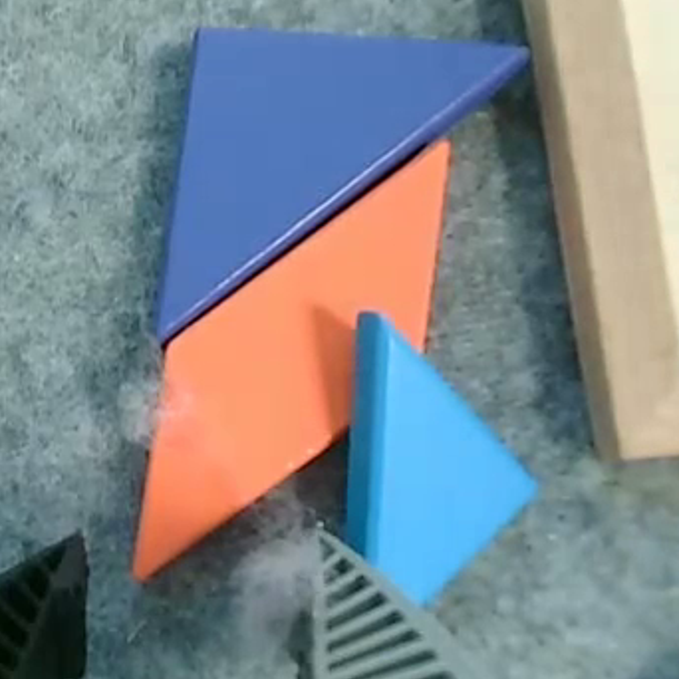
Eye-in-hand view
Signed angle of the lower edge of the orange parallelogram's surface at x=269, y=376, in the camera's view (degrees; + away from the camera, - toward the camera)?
-7
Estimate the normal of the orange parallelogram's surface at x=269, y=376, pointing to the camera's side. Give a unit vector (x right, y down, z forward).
x=0.09, y=-0.16, z=-0.98
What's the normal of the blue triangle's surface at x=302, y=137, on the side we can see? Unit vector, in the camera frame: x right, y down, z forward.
x=0.06, y=-0.19, z=-0.98
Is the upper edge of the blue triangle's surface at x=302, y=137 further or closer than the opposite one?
Further.
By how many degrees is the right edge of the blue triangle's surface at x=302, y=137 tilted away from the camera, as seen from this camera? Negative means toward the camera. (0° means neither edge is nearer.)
0
